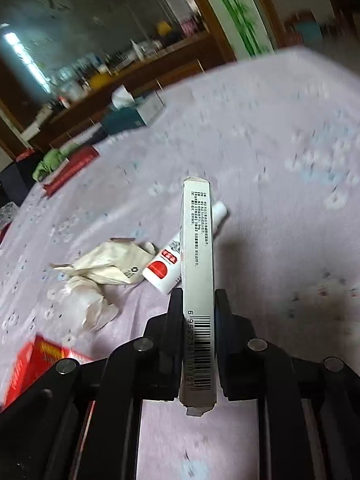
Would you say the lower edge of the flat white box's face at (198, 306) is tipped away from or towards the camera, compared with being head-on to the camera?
Towards
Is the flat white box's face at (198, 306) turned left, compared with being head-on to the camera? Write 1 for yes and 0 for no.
0
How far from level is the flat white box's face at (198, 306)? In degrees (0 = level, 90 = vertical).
36°
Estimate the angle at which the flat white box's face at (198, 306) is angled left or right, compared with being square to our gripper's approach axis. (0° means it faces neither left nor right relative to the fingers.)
Right by 11°
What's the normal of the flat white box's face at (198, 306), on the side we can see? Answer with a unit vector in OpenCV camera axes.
[0.10, -0.40, -0.91]
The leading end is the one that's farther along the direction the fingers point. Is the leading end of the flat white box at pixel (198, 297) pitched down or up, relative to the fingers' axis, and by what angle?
Up by 49°
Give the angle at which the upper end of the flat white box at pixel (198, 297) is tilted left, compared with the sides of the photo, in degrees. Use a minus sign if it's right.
1
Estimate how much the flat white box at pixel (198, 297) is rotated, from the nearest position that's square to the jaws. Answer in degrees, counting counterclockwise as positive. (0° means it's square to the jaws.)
1
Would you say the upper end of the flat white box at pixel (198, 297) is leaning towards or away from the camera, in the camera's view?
Away
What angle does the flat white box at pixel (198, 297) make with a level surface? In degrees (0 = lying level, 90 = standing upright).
14°
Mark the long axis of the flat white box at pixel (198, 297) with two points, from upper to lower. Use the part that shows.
(195, 177) and (200, 416)
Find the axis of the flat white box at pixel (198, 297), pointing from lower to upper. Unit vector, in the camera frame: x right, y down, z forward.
[0.01, -0.91, 0.41]
